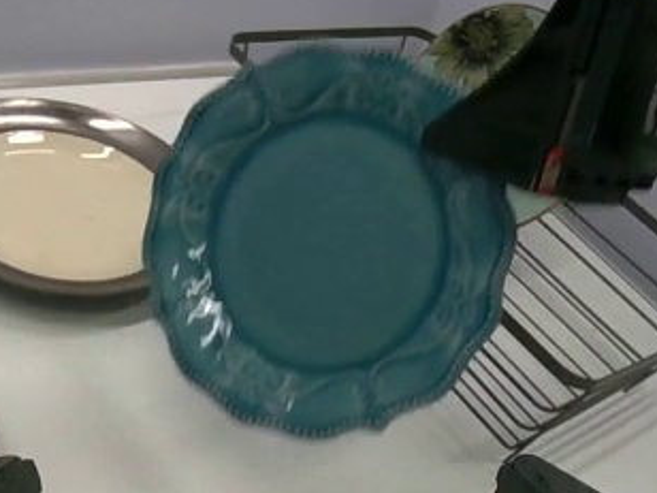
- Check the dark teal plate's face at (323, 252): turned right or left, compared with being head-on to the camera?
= left
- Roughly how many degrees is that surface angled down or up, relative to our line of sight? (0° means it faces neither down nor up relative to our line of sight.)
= 3° up
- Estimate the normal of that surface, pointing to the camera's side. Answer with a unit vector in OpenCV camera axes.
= [-0.16, -0.06, -0.98]
